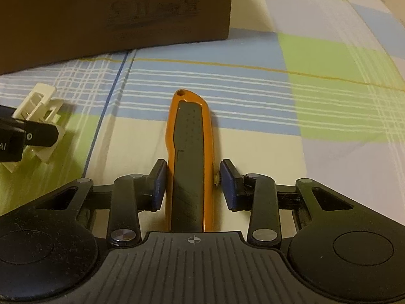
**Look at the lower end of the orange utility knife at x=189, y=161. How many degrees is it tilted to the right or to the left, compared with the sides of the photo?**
2 degrees right

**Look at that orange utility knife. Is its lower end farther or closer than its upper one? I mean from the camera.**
closer

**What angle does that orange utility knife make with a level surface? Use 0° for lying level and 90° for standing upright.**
4 degrees

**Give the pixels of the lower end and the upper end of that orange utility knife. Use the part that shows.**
x=192, y=232 and x=187, y=89

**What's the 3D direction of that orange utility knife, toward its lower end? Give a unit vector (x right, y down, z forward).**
[0.06, 0.86, -0.51]

